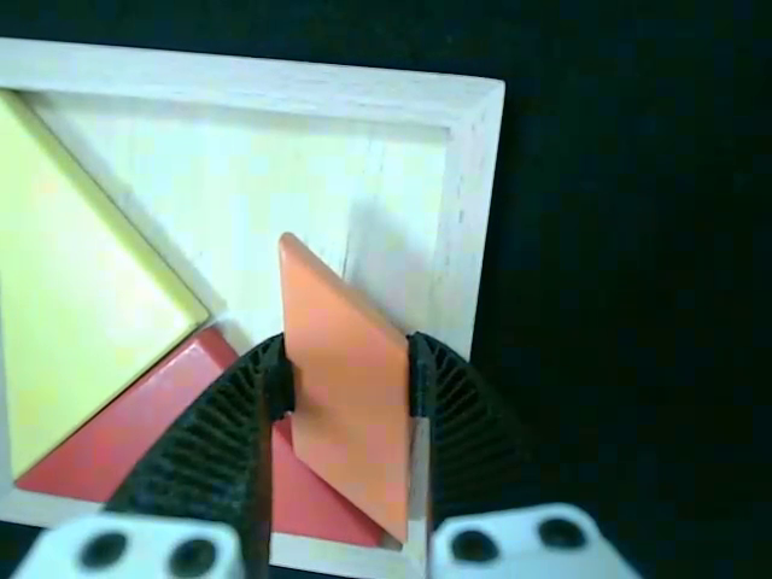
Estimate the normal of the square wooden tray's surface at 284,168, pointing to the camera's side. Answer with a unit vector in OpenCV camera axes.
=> (-0.11, 0.24, -0.96)
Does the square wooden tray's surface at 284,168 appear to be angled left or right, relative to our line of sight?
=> Left
